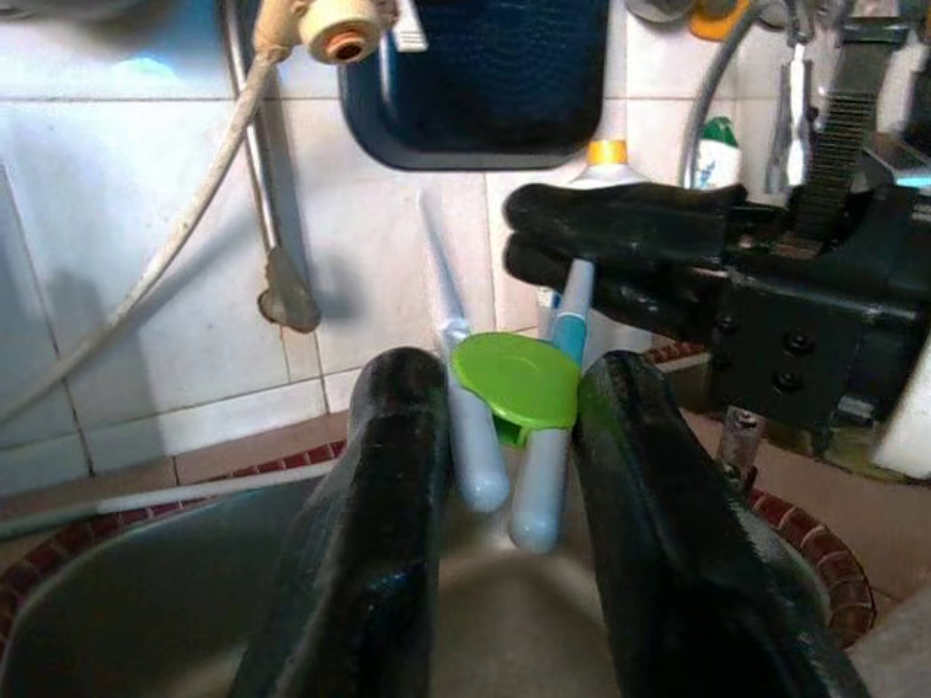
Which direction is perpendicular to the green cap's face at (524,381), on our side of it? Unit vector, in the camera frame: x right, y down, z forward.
(0.18, -0.79, -0.59)
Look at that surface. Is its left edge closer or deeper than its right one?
Closer
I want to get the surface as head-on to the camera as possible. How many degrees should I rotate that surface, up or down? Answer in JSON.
{"turn": "down", "degrees": 51}
